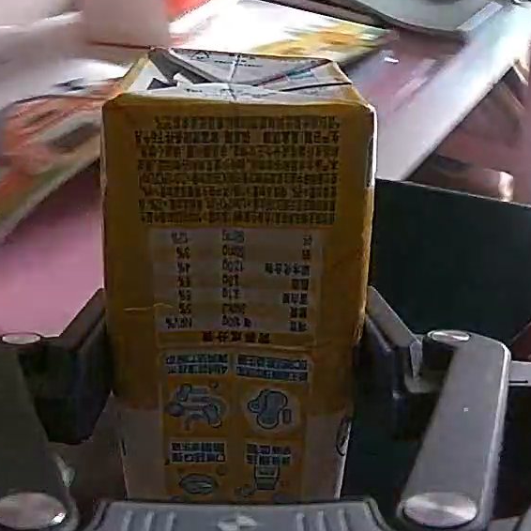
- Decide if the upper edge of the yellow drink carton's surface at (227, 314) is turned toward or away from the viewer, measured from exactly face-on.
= Toward.
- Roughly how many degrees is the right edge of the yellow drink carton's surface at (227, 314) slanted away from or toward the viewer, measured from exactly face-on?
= 0 deg.
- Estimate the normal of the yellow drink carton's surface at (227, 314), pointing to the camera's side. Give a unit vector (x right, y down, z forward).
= (0.05, 0.41, -0.91)
